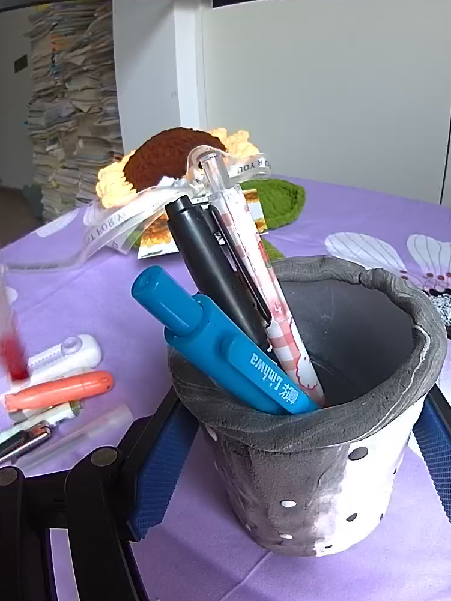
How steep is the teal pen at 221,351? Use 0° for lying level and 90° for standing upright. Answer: 56 deg
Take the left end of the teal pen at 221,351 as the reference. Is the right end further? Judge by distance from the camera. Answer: Yes
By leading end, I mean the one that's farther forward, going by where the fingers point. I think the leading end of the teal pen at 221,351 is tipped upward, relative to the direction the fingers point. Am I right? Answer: No
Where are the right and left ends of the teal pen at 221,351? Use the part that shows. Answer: 308,421 and 138,275
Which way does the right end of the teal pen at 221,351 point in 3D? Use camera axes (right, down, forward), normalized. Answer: (0.66, 0.64, 0.39)
